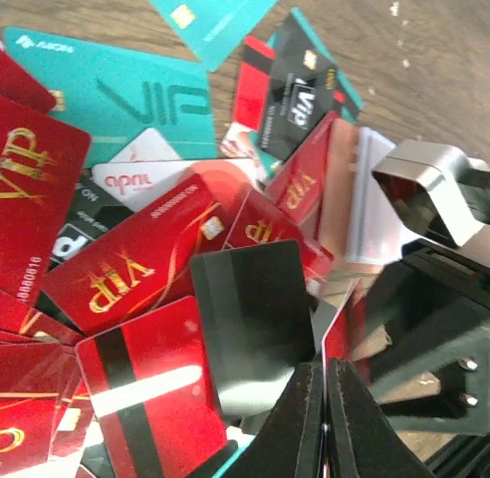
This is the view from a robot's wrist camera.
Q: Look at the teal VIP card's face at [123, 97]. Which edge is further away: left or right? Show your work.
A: Normal (right, down, forward): x=0.56, y=-0.02, z=-0.83
Result: The right edge
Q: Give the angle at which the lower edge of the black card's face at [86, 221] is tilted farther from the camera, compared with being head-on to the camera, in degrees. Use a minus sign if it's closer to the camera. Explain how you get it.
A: Normal (right, down, forward): x=0.59, y=-0.03, z=-0.80
Result: -4
